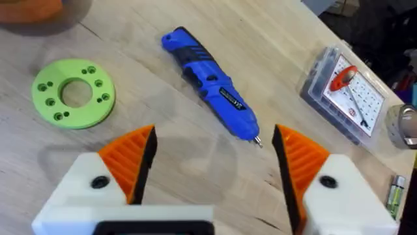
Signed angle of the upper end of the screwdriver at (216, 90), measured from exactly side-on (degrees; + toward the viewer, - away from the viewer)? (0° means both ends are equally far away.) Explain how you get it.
Ends: upper (169, 30); lower (260, 147)
Axis, lower to upper (right, down, forward): (-0.62, -0.78, -0.10)
Result: 2
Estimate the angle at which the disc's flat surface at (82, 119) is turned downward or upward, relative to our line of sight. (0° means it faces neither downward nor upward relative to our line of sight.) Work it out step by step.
Normal (right, down, forward): (0.38, -0.11, -0.92)
Result: Up by 6°
